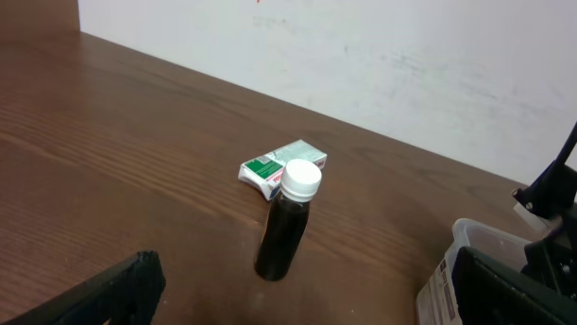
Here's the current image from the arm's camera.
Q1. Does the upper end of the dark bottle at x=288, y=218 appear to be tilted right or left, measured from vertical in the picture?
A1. Right

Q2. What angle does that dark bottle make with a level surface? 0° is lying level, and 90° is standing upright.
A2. 83°

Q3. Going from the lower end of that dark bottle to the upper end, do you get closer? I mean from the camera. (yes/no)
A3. Yes

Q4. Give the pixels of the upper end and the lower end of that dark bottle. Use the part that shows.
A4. x=307, y=161 and x=267, y=280

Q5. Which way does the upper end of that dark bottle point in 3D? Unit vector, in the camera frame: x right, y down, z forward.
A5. x=0.26, y=-0.86, z=-0.43

